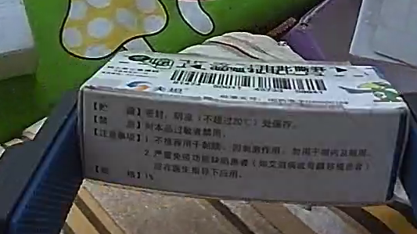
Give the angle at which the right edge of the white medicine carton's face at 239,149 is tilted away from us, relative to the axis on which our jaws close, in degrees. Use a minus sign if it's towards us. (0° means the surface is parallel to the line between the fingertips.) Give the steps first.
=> Normal (right, down, forward): [-0.13, 0.30, -0.94]
Line between the fingertips: [1.00, 0.01, -0.05]
Result: -5
